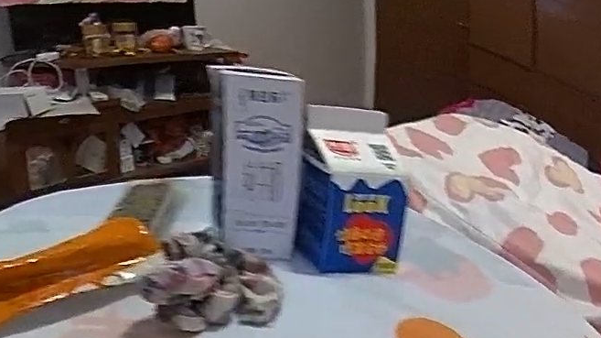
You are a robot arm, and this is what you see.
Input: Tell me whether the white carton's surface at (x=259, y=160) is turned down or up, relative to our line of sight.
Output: down
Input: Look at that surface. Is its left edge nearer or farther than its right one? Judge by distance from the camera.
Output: nearer
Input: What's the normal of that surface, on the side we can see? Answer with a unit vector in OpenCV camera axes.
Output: x=0.35, y=0.28, z=-0.90
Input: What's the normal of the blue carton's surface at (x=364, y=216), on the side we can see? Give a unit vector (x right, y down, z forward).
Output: x=0.49, y=0.27, z=-0.83
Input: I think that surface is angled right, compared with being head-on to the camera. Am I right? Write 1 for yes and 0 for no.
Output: 1
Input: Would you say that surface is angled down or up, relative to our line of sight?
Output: down
